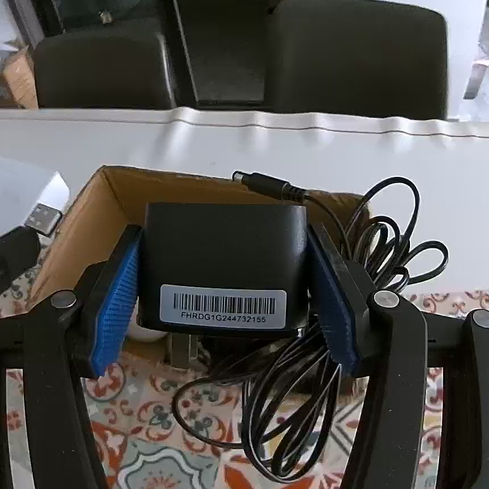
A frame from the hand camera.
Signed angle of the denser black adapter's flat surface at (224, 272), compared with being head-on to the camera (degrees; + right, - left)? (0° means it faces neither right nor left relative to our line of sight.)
-5
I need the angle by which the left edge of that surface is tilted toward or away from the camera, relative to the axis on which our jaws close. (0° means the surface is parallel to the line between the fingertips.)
away by 5 degrees
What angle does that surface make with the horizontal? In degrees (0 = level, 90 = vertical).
27 degrees
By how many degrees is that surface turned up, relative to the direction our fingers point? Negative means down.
35
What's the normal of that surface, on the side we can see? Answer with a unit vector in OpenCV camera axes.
[-0.03, -0.06, -1.00]
